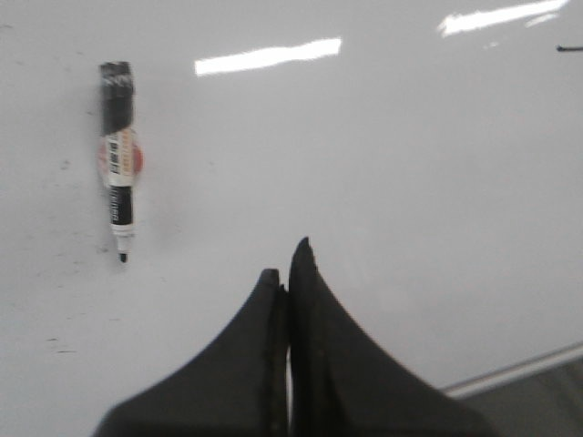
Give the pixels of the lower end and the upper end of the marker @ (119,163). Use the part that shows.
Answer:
(122,262) and (115,61)
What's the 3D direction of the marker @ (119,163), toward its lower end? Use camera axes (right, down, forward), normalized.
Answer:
(-0.07, 0.95, 0.30)
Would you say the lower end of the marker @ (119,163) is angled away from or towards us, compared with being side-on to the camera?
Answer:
Away from us.
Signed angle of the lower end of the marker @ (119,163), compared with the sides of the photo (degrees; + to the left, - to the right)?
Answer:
-2
